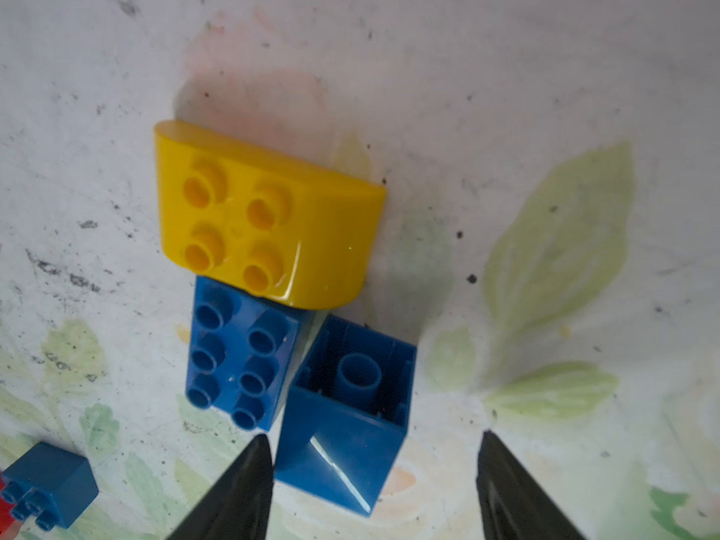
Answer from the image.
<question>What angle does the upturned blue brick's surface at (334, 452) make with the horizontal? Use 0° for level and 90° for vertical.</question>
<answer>10°</answer>
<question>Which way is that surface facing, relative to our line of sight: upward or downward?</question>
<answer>Down</answer>
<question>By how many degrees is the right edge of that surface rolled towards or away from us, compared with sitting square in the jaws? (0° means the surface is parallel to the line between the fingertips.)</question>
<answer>7° towards</answer>
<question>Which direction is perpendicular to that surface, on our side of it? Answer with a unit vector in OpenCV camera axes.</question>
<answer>(-0.18, 0.30, -0.94)</answer>
